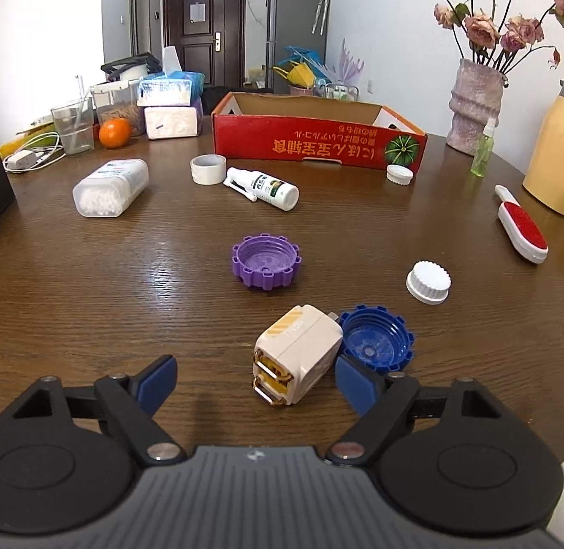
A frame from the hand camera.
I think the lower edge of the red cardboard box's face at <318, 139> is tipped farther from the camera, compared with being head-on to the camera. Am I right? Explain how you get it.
Normal (right, down, forward): x=0.02, y=0.71, z=-0.70
Result: Yes.

